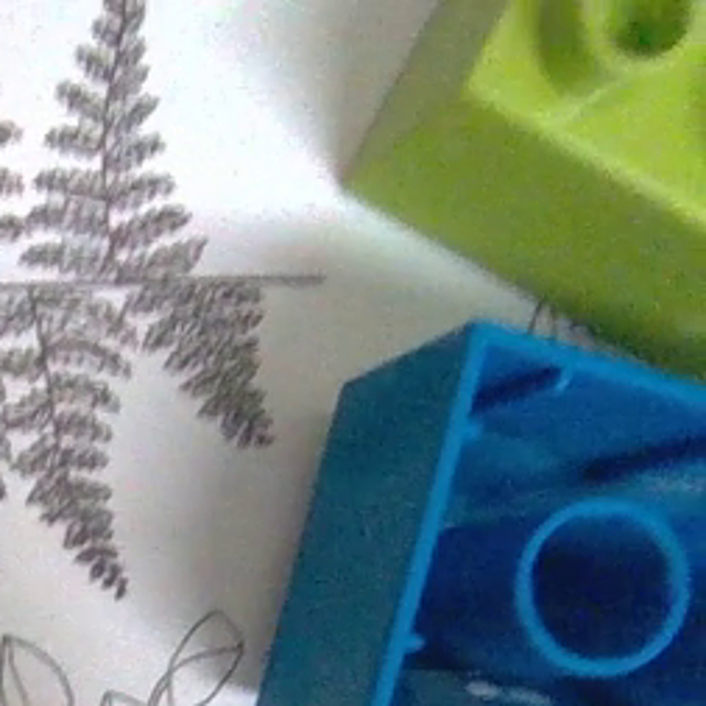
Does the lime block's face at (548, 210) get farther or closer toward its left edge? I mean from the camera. farther
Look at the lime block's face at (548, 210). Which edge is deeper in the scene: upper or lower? lower
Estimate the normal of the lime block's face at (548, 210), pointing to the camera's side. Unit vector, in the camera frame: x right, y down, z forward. (-0.38, 0.82, -0.43)
